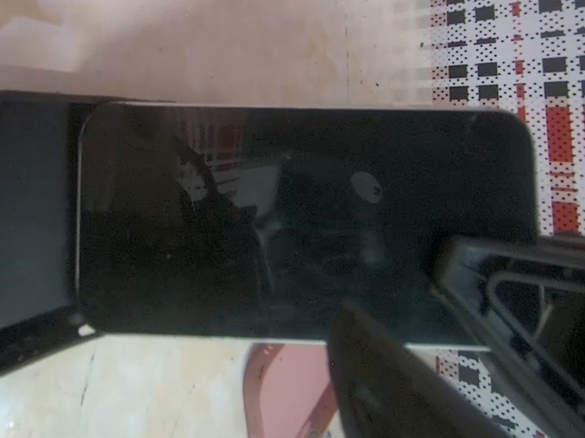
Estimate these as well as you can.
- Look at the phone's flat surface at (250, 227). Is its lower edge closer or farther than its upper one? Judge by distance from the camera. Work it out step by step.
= Normal (right, down, forward): [0.30, 0.22, -0.93]
Result: farther
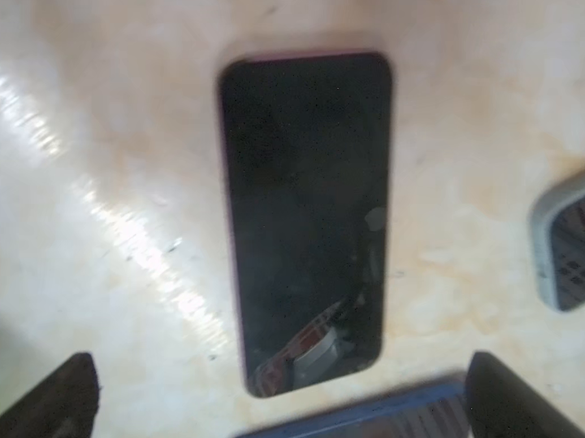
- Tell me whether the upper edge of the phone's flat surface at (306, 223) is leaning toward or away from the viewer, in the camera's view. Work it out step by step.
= Normal (right, down, forward): [0.30, 0.43, -0.85]
Result: toward
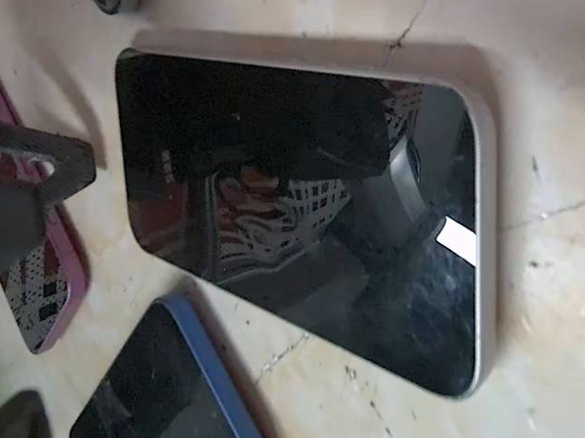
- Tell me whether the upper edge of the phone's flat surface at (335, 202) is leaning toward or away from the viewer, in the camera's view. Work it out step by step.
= Normal (right, down, forward): [-0.69, 0.31, -0.65]
Result: toward
